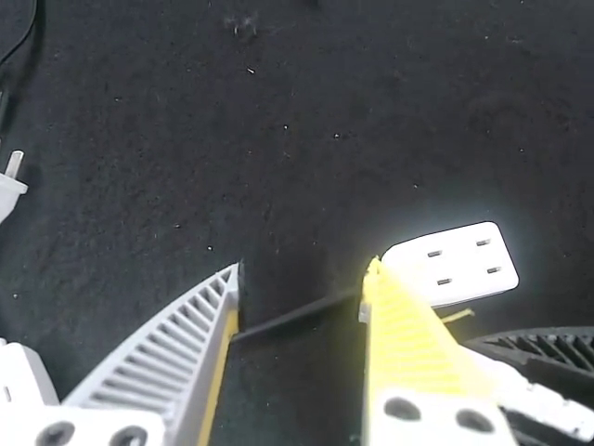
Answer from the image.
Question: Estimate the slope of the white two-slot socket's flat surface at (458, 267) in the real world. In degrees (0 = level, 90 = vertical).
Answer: 4 deg

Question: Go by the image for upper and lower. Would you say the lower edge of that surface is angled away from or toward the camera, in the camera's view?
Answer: toward

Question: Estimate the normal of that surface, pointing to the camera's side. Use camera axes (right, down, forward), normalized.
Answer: x=0.02, y=-0.35, z=-0.94

